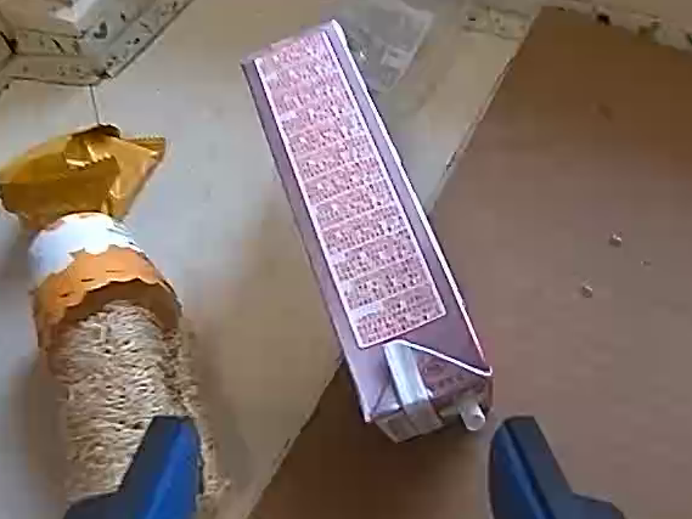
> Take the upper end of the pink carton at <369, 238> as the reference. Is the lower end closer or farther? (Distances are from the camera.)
closer
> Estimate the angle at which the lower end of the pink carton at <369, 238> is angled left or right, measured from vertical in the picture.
right by 22°
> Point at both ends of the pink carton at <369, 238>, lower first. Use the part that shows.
<449, 441> and <287, 36>
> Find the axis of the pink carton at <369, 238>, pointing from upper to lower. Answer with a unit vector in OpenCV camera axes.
(0.32, 0.86, -0.40)
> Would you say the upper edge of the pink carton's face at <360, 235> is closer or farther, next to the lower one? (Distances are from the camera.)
farther
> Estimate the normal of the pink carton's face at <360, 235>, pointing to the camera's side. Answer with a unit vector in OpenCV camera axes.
(-0.21, -0.35, -0.91)
